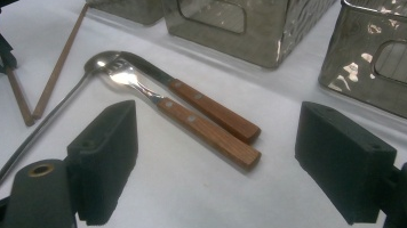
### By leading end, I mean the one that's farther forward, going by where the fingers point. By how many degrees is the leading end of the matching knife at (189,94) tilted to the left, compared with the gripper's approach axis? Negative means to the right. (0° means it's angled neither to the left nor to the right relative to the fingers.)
44

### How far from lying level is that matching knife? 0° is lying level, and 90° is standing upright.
3°.

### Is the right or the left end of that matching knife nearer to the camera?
Right.

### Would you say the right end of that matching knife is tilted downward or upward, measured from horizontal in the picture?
Down.

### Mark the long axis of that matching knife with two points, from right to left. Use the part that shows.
(257,138) and (121,51)

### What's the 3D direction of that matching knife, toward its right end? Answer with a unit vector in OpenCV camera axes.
[0.70, 0.47, -0.54]

